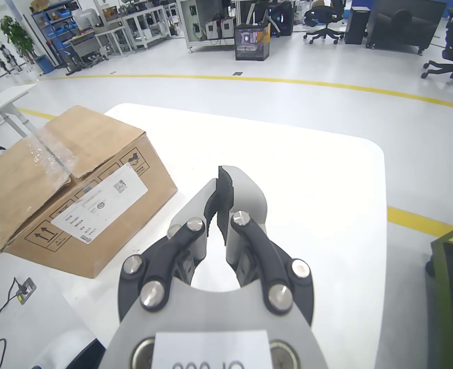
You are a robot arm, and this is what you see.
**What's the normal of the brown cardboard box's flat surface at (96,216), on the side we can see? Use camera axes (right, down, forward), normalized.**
[0.80, 0.40, -0.45]

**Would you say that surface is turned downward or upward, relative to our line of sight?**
Down.

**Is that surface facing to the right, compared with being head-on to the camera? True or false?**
True.

